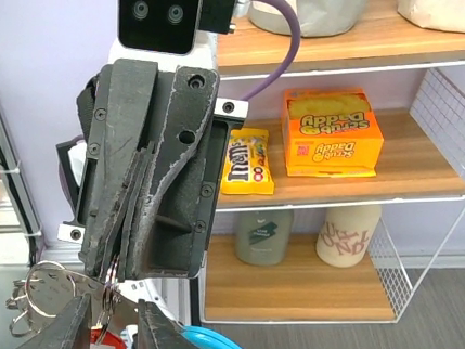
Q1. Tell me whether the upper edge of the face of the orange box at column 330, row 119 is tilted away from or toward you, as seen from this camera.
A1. away

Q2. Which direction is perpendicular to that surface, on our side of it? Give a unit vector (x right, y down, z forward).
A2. [0.04, -0.80, -0.60]

